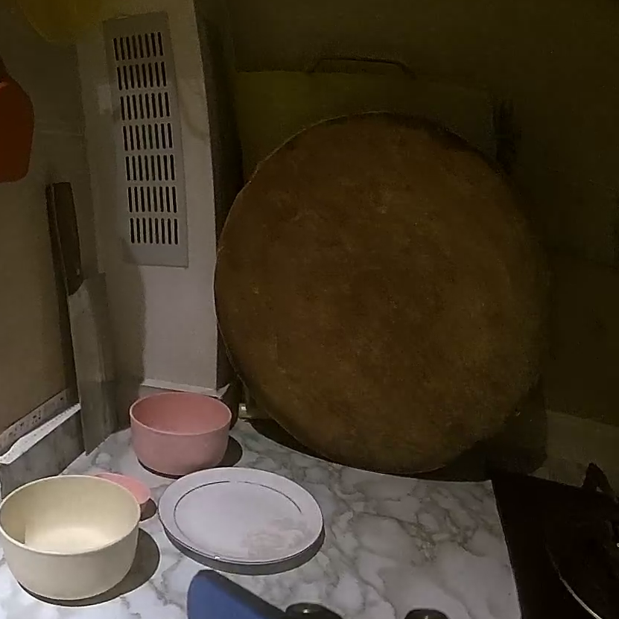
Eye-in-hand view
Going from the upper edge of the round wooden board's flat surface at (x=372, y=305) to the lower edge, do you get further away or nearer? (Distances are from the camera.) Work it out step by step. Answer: Normal (right, down, forward): x=-0.10, y=0.22, z=-0.97
Result: Further away.
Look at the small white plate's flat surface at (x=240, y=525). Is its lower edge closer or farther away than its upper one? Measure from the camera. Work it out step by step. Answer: Normal (right, down, forward): x=0.06, y=-0.97, z=-0.22
Result: Closer.
